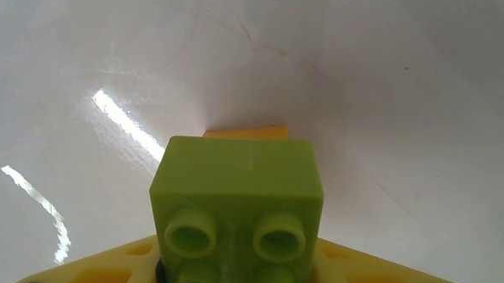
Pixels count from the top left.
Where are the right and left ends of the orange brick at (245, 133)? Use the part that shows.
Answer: (288, 132) and (202, 134)
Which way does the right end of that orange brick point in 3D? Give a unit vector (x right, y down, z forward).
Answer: [0.98, -0.02, -0.21]
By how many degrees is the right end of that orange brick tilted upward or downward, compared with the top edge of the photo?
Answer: 1 degree upward
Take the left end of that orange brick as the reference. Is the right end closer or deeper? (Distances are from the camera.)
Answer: Closer
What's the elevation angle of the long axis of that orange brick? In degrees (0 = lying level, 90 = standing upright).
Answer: 6 degrees
